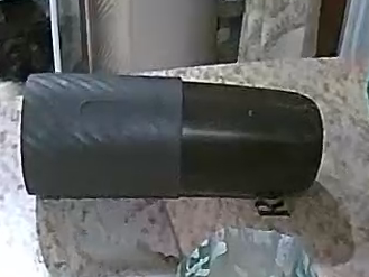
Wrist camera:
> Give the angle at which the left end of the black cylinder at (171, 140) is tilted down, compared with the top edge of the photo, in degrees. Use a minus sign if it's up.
-2
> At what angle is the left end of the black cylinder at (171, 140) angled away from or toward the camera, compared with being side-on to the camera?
6 degrees toward the camera
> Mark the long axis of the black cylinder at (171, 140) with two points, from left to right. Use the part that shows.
(20, 140) and (322, 149)
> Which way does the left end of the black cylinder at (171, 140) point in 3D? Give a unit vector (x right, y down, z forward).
(-0.99, -0.04, -0.11)
